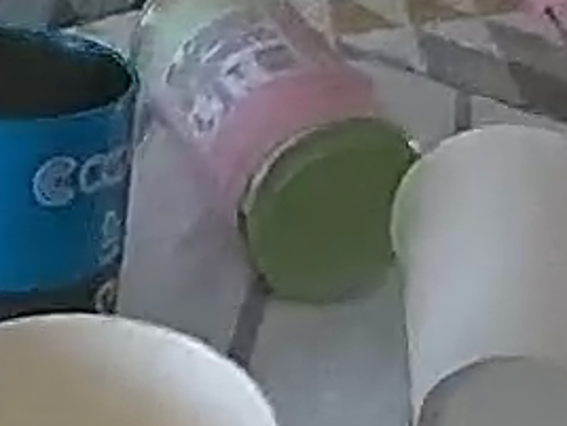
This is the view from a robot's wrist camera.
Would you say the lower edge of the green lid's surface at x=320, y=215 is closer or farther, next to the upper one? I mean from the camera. Farther.
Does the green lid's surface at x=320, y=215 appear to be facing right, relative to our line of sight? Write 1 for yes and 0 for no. 1
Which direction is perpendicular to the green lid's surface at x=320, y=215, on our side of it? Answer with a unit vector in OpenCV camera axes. (0.31, 0.47, -0.83)
